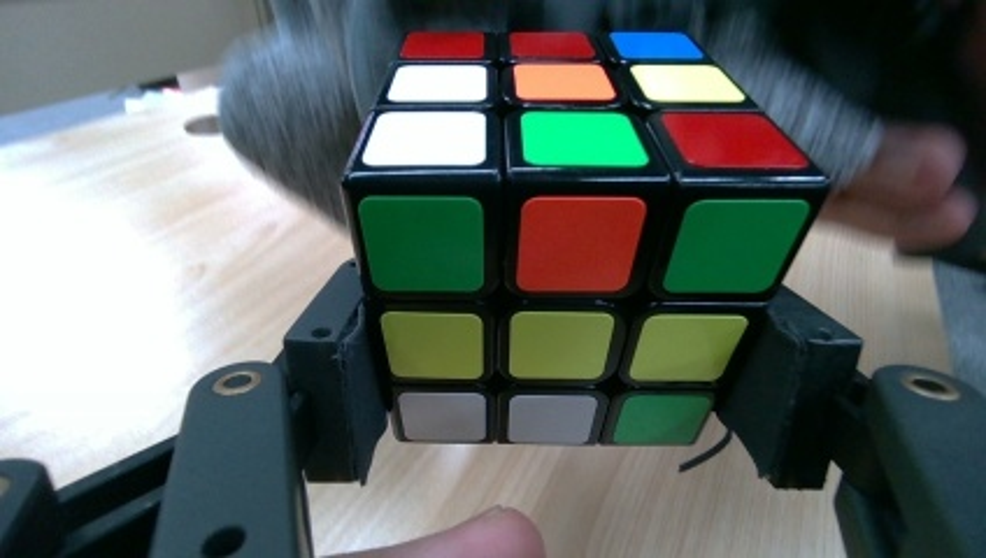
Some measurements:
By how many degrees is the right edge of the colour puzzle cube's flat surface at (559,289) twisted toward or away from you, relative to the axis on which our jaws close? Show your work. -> Normal (right, down, forward): [-0.03, 0.62, -0.79]
Line between the fingertips: [1.00, 0.00, 0.00]
Result: 2° toward me
